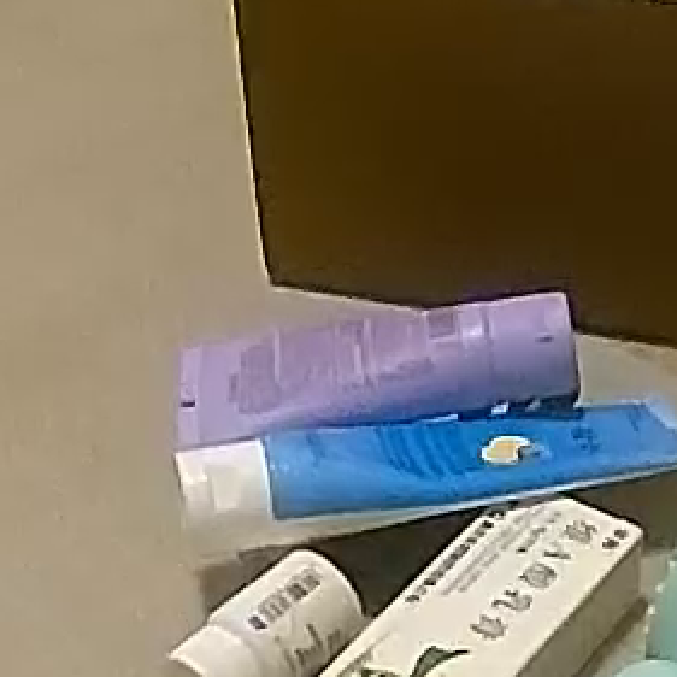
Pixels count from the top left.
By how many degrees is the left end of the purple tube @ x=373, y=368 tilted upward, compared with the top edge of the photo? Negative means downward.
-7
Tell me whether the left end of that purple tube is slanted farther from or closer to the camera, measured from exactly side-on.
Farther from the camera
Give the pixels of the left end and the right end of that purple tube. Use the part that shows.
x=170, y=395 and x=575, y=344
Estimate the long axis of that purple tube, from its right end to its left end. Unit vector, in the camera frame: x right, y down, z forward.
(-0.96, 0.12, 0.23)
